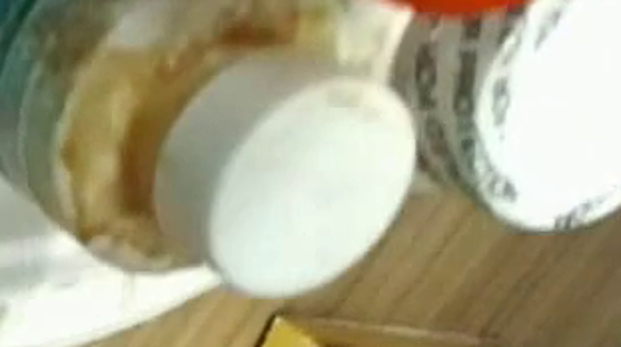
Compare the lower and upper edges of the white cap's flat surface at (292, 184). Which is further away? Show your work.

Normal (right, down, forward): x=0.56, y=0.38, z=-0.73
Result: lower

